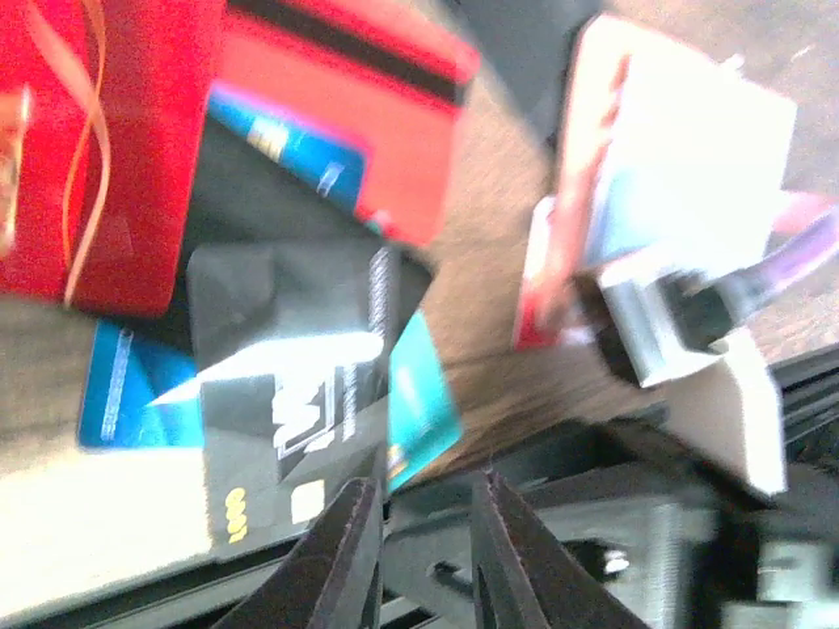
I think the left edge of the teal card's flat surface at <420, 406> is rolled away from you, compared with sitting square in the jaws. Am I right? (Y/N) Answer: N
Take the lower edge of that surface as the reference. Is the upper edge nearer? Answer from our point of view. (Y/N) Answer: Y
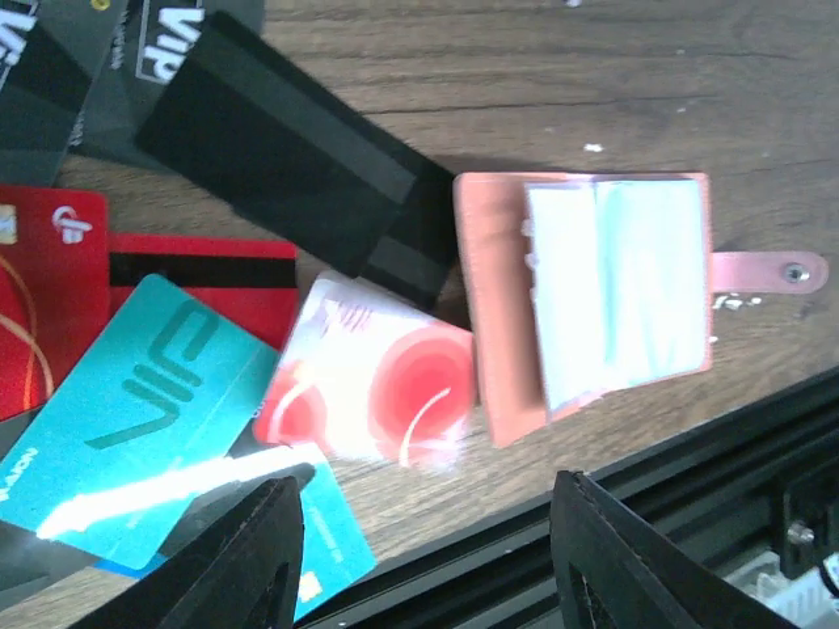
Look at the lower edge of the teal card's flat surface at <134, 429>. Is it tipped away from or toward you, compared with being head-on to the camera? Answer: Away
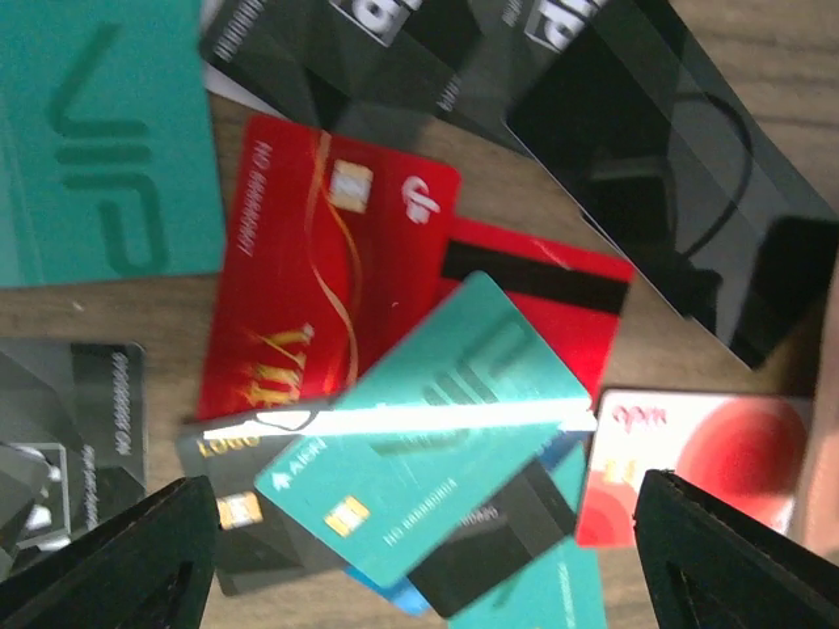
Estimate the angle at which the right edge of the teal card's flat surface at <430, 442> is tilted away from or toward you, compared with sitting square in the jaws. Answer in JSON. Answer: {"direction": "away", "degrees": 12}
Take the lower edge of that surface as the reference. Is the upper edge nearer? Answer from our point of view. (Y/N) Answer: Y
